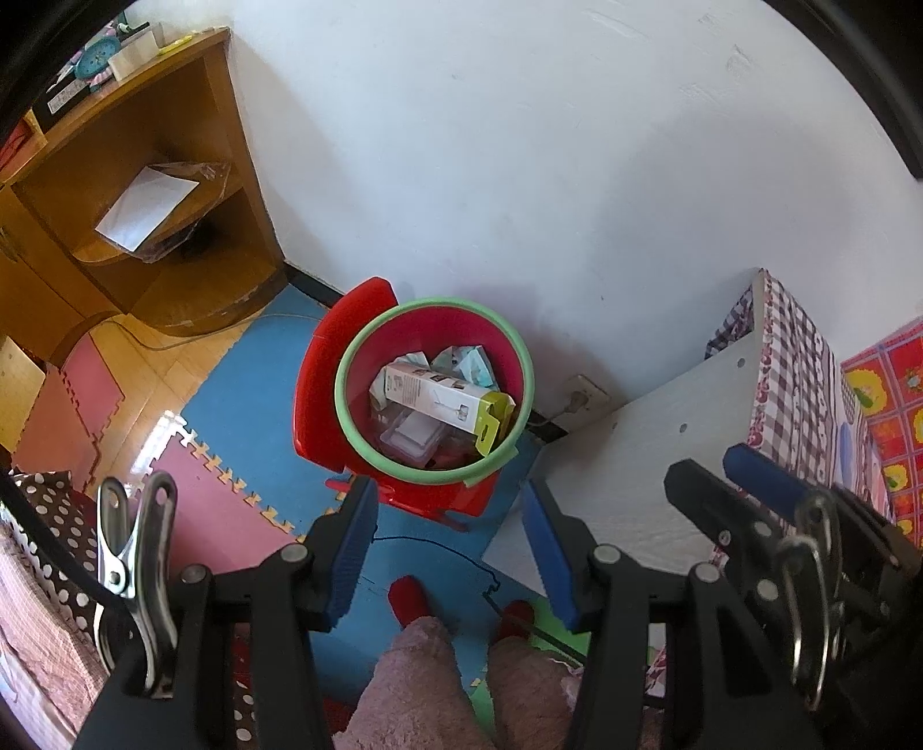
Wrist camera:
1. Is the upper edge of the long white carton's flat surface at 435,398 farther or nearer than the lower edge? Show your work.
Normal (right, down, forward): (-0.53, 0.13, -0.84)
Result: Nearer.
